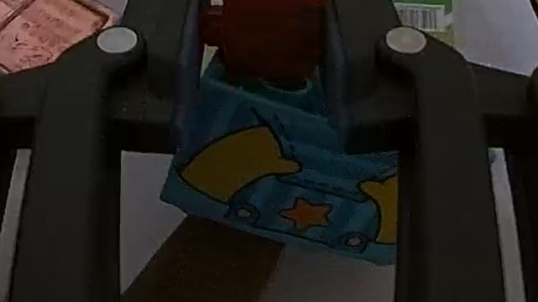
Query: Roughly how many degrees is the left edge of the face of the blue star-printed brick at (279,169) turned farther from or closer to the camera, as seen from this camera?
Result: Farther from the camera by 6 degrees.
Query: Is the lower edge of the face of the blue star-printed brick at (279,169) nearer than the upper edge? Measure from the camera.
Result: No.
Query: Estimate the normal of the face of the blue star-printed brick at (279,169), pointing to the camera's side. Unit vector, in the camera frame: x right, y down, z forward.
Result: (-0.12, 0.38, -0.92)
